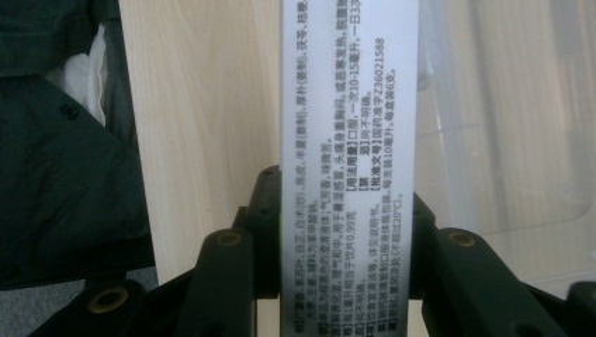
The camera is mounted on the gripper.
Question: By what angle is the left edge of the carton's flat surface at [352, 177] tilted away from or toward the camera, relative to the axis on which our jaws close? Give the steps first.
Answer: Normal (right, down, forward): (0.05, 0.11, -0.99)
Line between the fingertips: (1.00, 0.01, 0.01)
Result: 3 degrees toward the camera

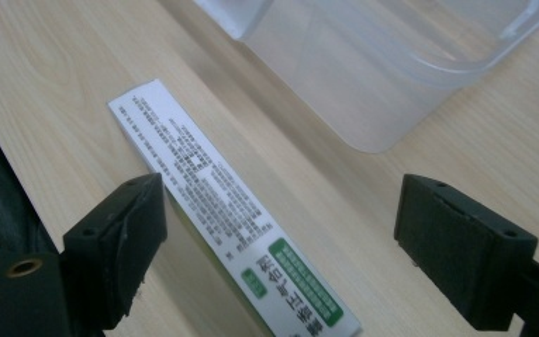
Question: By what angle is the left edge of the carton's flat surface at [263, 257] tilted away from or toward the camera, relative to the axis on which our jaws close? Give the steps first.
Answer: Normal (right, down, forward): (0.11, -0.40, -0.91)
Line between the fingertips: (1.00, 0.01, 0.06)
Result: 3 degrees toward the camera

